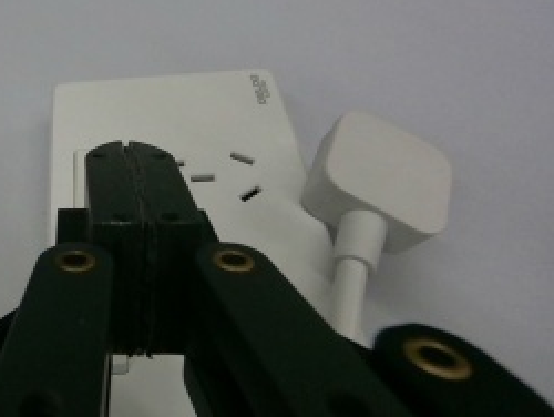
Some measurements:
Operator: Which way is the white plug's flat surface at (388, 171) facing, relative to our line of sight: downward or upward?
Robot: Up.
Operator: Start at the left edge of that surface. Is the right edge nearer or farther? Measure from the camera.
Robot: Farther.
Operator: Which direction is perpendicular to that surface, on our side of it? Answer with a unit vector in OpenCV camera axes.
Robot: (0.44, -0.45, -0.78)
